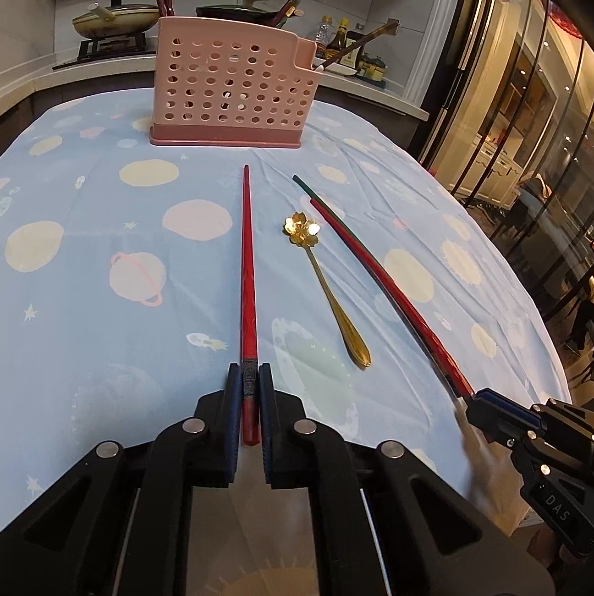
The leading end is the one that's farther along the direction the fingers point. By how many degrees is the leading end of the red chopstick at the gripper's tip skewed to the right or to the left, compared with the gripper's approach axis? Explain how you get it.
Ends: upper x=246, y=164; lower x=250, y=445
Axis, lower to upper (right, down, forward): x=-0.12, y=-0.78, z=0.62
Fingers: x=-0.17, y=-0.26, z=0.95
Result: Left by 1°
